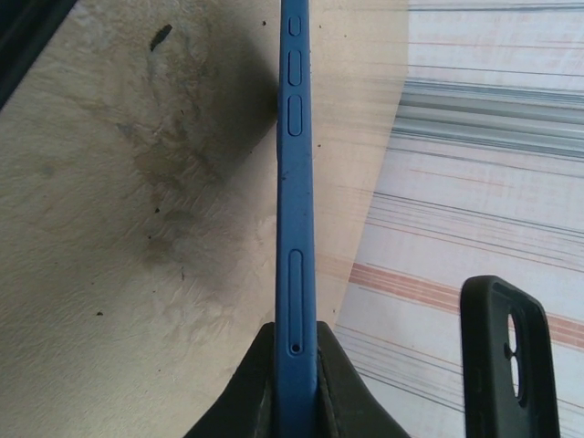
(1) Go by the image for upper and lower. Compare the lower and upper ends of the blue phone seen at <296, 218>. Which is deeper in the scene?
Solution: upper
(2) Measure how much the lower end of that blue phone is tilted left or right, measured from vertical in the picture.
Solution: 0 deg
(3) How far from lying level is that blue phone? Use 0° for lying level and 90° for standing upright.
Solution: 19 deg
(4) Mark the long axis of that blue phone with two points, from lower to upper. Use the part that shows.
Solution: <296, 437> and <295, 0>
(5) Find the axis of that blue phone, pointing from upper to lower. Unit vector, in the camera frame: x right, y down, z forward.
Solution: x=0.00, y=0.94, z=-0.35
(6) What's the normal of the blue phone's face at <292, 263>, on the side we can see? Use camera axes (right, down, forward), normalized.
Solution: x=0.09, y=-0.34, z=-0.94
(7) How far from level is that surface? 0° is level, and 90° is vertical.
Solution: 70 deg
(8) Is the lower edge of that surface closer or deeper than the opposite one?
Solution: closer
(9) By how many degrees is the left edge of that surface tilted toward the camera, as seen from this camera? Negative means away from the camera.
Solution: 5
